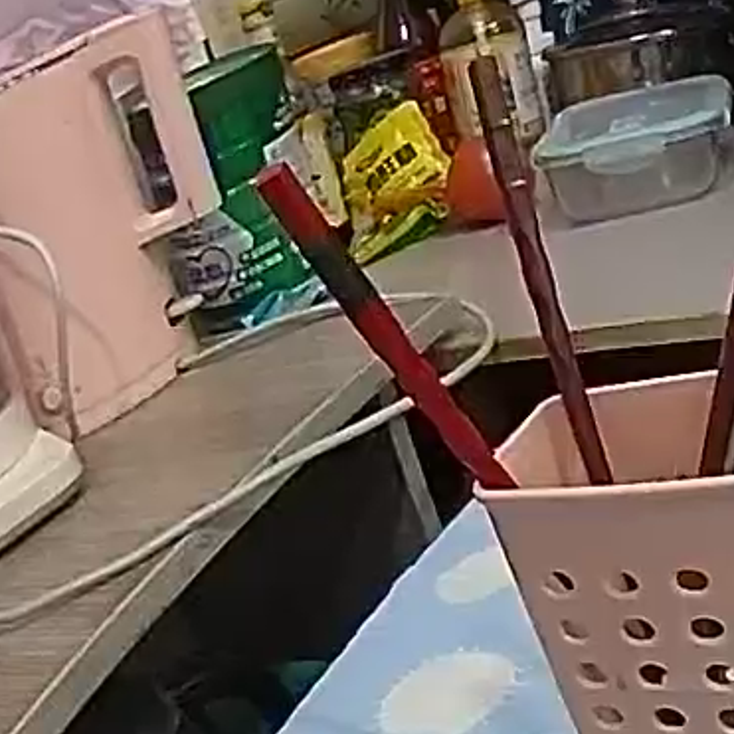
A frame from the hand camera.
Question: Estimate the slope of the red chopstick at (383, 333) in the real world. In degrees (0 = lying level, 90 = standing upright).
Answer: 72°.

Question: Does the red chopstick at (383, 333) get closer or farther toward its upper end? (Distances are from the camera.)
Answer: Closer.

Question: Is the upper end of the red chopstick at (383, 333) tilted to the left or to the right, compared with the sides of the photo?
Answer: To the left.

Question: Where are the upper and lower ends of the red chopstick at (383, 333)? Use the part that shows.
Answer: (267, 169) and (507, 494)

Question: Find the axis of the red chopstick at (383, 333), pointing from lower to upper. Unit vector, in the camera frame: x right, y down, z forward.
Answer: x=-0.58, y=-0.71, z=-0.39

